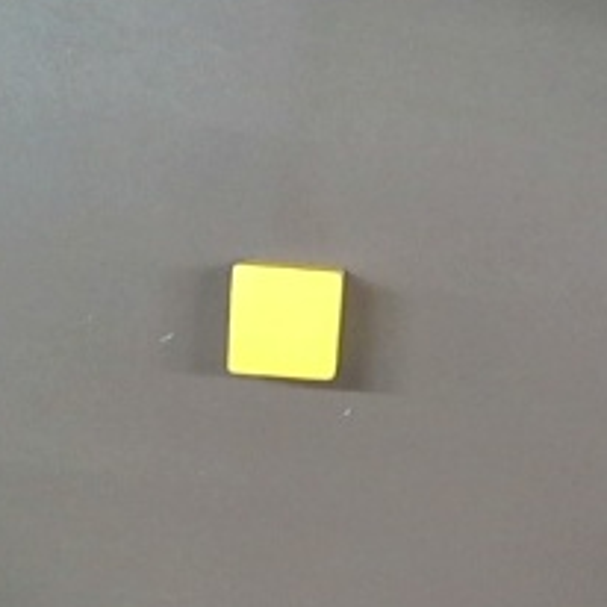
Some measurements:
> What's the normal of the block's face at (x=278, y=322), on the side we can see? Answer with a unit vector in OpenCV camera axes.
[-0.05, 0.03, -1.00]
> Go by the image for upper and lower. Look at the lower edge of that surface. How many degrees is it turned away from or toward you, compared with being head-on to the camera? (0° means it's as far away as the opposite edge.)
away by 3 degrees
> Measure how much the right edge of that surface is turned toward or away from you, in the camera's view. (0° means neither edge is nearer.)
toward by 4 degrees
